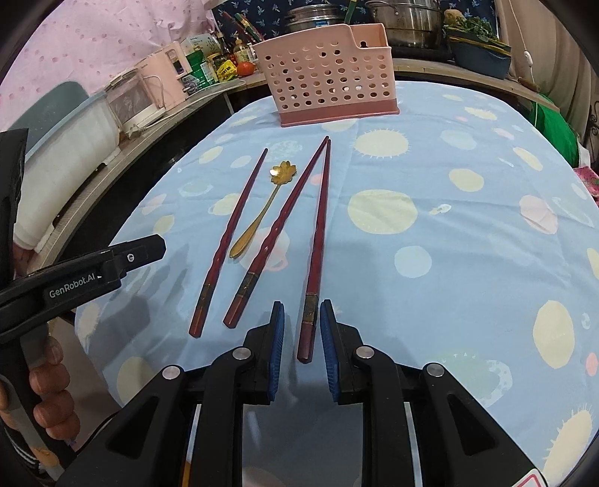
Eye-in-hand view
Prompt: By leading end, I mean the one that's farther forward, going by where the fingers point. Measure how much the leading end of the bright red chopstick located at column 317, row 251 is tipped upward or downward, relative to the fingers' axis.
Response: 38 degrees up

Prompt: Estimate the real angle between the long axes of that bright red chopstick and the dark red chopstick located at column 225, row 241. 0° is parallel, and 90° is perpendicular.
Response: 1 degree

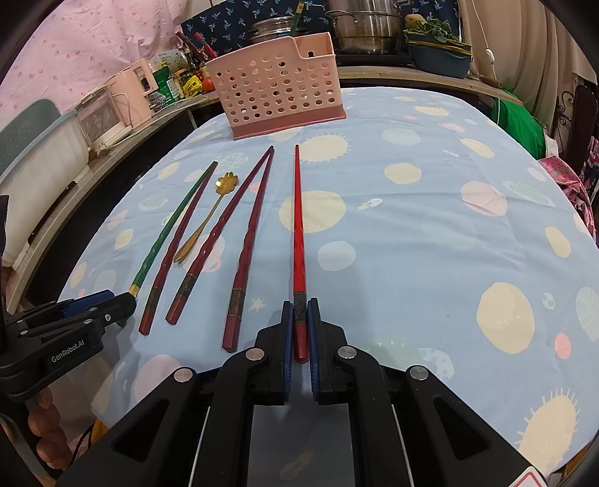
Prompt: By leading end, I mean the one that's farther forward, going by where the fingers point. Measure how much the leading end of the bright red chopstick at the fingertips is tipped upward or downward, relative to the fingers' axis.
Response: 33 degrees up

